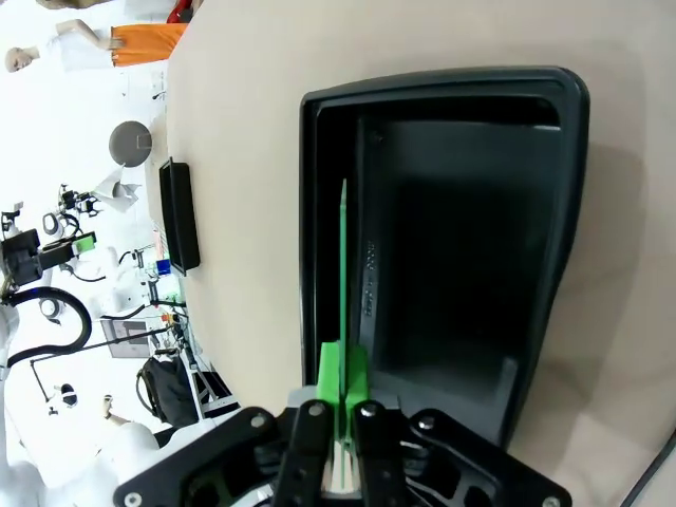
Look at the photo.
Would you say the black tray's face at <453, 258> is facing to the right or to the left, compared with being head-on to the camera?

Left.

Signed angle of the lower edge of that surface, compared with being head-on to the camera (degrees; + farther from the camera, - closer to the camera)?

12

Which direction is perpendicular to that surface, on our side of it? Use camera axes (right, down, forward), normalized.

[-0.82, 0.16, -0.55]

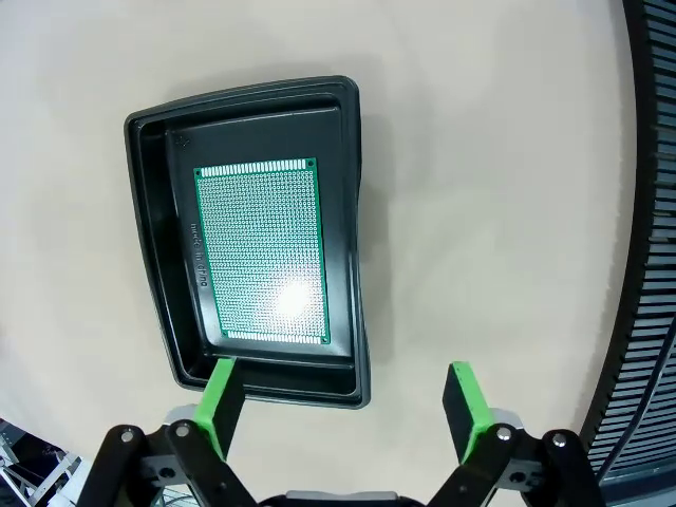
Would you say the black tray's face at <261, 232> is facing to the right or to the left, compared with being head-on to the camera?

Left.

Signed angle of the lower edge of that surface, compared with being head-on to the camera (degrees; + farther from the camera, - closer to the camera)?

17

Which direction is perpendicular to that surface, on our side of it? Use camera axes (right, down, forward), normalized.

[-0.17, 0.32, -0.93]

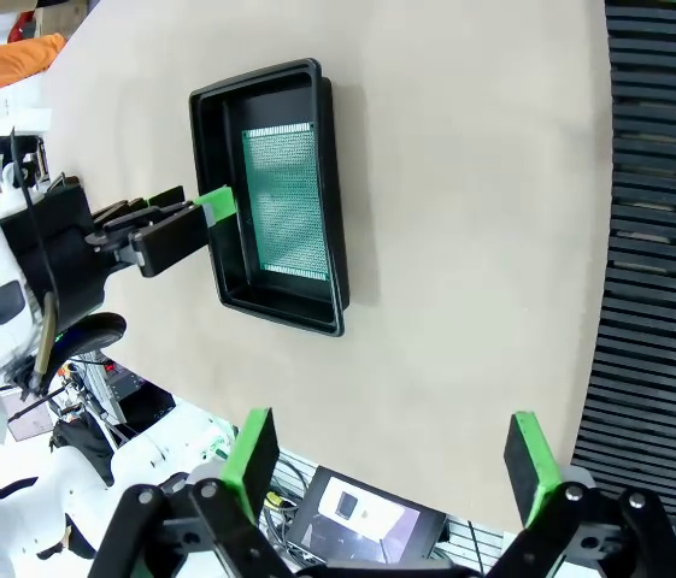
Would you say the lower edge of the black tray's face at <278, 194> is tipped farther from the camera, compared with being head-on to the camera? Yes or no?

Yes.

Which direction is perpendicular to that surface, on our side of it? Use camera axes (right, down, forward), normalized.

[-0.60, 0.36, -0.72]

